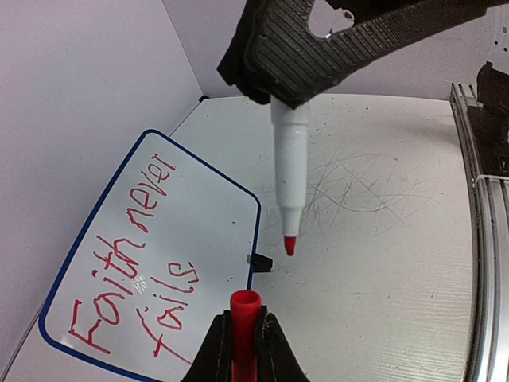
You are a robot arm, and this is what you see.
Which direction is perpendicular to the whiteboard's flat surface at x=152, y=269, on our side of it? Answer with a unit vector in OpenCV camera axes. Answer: [0.66, -0.47, -0.58]
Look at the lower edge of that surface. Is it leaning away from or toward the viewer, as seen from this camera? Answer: Toward.
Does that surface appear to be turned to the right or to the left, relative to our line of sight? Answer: Right.
